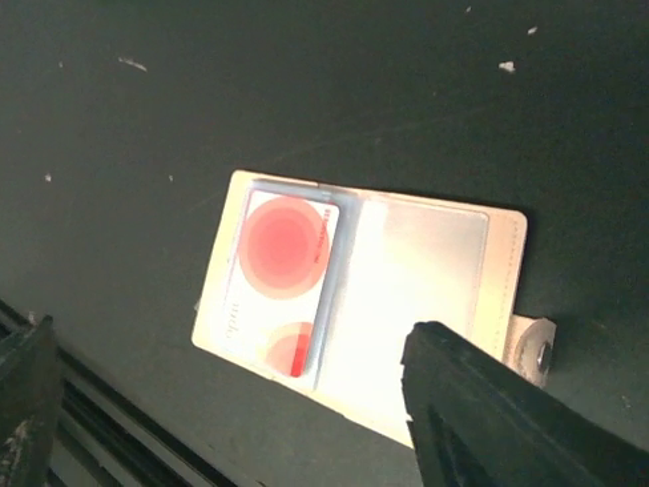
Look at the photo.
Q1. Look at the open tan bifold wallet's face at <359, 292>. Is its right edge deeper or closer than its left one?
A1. closer

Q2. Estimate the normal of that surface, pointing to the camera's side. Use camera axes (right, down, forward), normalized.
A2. x=-0.44, y=-0.12, z=-0.89

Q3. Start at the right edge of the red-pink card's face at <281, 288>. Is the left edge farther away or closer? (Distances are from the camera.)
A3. farther away

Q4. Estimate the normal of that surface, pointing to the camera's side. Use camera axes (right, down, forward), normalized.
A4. x=-0.49, y=-0.12, z=-0.86

